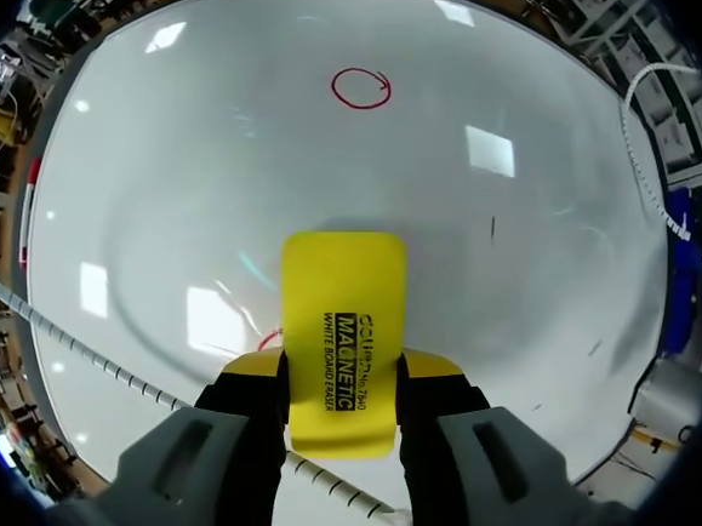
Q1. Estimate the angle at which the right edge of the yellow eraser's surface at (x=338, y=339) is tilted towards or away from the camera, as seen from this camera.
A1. 1 deg away from the camera

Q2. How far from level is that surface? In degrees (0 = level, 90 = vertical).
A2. 2 deg

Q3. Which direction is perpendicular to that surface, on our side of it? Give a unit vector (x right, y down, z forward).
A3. x=0.06, y=-0.04, z=-1.00

